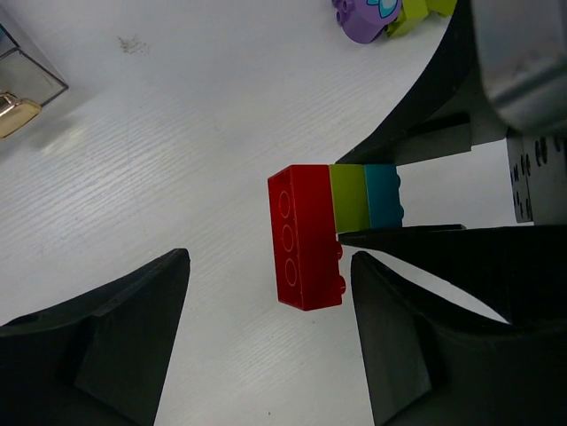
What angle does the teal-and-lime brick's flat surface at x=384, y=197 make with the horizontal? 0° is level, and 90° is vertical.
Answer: 13°
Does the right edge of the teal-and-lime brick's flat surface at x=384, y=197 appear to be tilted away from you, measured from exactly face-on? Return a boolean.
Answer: true
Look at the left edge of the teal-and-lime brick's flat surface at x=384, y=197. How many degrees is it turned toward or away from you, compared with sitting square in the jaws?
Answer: 21° toward me
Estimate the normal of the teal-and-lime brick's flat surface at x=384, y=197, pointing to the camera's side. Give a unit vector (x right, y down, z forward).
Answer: [0.37, -0.08, -0.93]
